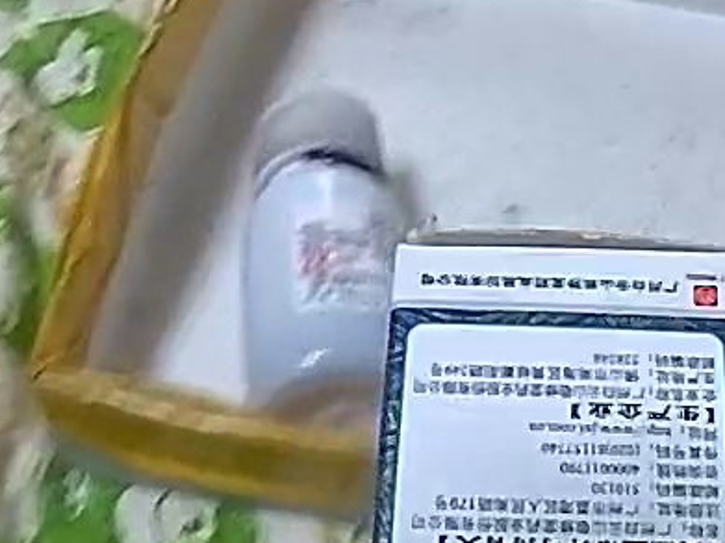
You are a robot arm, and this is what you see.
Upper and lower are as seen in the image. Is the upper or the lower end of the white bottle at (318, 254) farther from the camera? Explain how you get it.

Ends: lower (309, 419); upper (332, 89)
Axis, upper to lower (right, down, forward): x=-0.02, y=0.71, z=-0.70
Result: Upper.

